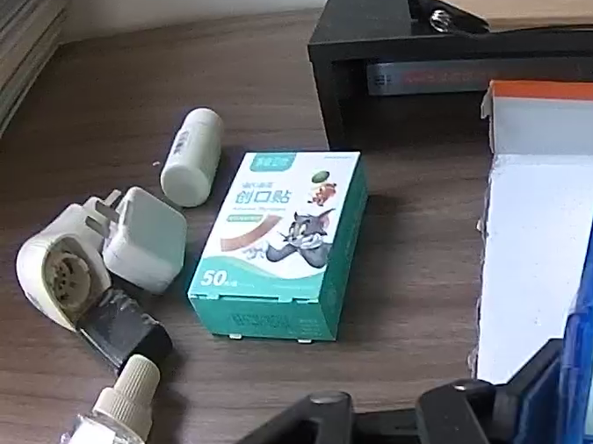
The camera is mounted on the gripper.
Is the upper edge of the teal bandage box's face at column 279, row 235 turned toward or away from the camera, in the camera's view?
away from the camera
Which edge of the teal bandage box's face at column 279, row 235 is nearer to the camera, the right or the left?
the right edge
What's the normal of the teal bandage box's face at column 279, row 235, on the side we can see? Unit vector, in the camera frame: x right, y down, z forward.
x=-0.25, y=-0.70, z=-0.67
